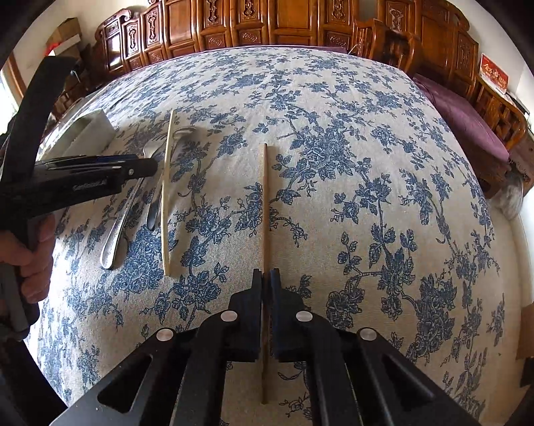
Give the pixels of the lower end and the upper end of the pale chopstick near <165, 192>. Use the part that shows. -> <167, 275> and <174, 109>
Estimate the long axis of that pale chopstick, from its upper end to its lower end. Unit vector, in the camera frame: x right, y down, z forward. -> (0.26, 0.82, -0.51)
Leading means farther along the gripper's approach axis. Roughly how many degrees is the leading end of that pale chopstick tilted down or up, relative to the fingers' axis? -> 47 degrees up
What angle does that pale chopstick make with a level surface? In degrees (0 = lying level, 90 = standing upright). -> 1 degree
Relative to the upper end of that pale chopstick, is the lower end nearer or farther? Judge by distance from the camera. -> nearer
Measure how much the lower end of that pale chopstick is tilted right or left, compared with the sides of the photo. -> 3 degrees left
